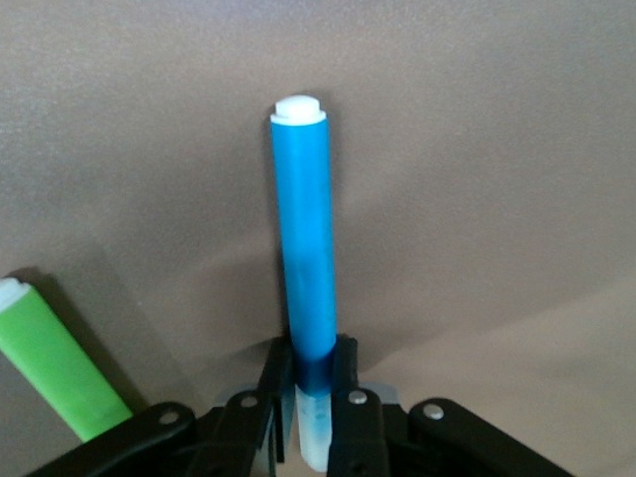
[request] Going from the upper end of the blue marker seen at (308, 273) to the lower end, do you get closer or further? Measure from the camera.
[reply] further
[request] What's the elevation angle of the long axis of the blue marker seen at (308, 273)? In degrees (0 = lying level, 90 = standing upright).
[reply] 3 degrees
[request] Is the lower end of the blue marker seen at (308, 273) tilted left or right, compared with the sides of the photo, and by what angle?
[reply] right by 3 degrees
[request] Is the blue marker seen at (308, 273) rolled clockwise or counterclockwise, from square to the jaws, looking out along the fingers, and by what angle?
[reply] 0 degrees
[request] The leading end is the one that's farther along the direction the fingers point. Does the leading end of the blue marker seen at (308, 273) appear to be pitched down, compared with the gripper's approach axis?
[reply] yes
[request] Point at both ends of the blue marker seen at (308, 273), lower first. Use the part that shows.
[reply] (318, 472) and (300, 95)
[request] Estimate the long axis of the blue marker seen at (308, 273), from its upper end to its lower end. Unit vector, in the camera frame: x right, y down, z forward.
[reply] [0.03, 0.89, 0.46]
